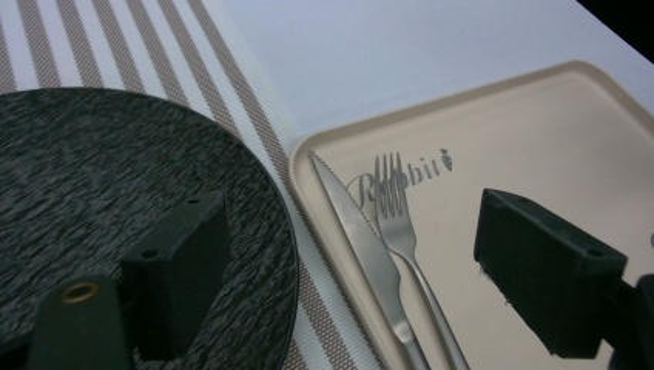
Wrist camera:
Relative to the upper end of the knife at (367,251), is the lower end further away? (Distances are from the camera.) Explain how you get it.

Ends: lower (425,369); upper (317,148)
Axis, upper to lower (right, down, forward): x=0.40, y=0.83, z=-0.39
Result: Nope

